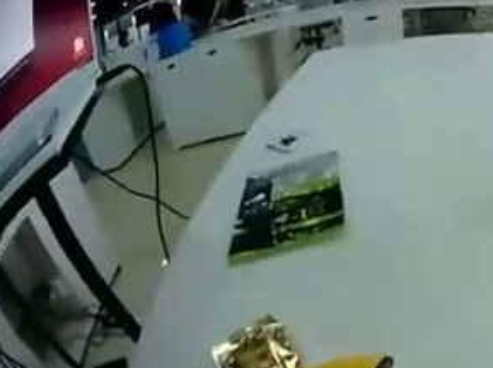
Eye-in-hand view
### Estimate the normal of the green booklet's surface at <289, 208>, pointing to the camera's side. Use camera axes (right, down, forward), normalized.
(-0.36, -0.83, -0.43)

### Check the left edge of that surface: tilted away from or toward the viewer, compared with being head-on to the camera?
Away.

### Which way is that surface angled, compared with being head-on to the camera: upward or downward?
Up.

